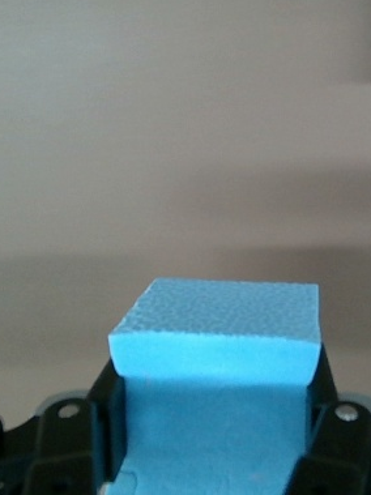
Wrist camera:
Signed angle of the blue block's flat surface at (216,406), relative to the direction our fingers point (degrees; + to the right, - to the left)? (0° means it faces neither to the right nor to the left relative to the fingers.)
-3

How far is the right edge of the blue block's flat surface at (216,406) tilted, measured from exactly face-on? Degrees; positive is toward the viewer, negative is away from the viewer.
8

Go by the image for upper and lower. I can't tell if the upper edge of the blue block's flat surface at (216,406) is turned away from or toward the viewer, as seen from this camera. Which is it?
Toward

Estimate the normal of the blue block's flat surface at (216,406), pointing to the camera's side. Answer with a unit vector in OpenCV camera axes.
(-0.19, 0.16, -0.97)

